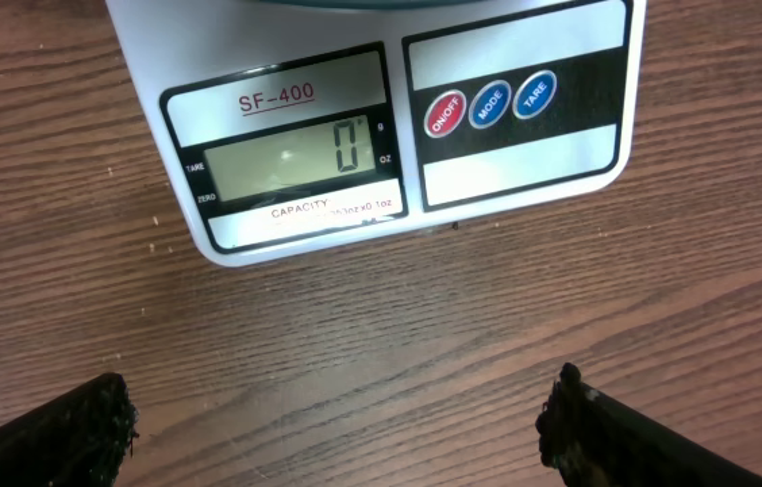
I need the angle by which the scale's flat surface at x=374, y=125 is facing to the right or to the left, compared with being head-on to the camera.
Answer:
To the right by 8 degrees
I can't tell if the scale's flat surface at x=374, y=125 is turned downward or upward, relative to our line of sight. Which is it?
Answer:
Downward
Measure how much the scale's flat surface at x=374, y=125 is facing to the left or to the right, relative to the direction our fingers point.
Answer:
To the right by 4 degrees
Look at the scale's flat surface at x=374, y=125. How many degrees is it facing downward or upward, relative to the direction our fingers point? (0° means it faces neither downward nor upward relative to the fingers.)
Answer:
0 degrees
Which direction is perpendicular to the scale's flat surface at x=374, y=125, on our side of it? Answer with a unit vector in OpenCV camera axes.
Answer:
[0.14, 0.44, -0.89]
